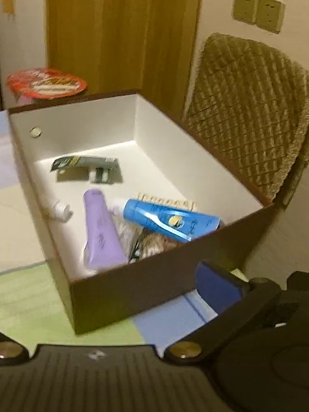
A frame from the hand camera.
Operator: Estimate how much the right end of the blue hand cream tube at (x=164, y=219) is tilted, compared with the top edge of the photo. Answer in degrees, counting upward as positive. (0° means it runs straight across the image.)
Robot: -16
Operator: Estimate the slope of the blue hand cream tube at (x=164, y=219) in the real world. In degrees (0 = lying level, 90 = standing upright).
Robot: 8 degrees
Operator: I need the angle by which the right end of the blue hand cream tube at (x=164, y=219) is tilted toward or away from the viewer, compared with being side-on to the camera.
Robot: toward by 13 degrees
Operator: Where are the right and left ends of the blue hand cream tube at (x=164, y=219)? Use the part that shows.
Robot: (x=217, y=234) and (x=111, y=204)
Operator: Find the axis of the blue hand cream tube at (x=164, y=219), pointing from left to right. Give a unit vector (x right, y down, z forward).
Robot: x=0.93, y=0.25, z=-0.26
